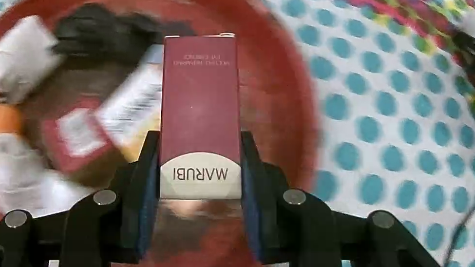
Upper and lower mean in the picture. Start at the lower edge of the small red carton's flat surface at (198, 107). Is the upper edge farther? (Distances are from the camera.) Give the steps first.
Normal (right, down, forward): (0.10, -0.15, -0.98)
Result: Yep
